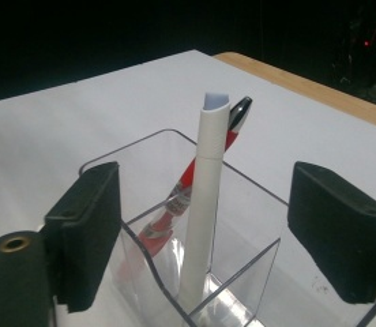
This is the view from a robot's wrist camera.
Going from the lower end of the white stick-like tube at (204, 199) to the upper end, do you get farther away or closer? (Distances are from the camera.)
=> closer
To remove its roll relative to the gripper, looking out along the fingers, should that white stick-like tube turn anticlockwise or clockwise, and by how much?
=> turn it anticlockwise by 4 degrees
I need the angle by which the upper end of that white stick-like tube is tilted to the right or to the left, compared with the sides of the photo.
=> to the right by 7 degrees
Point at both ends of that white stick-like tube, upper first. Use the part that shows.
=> (217, 93) and (190, 311)
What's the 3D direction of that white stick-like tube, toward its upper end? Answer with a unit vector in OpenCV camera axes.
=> x=0.10, y=-0.96, z=-0.28
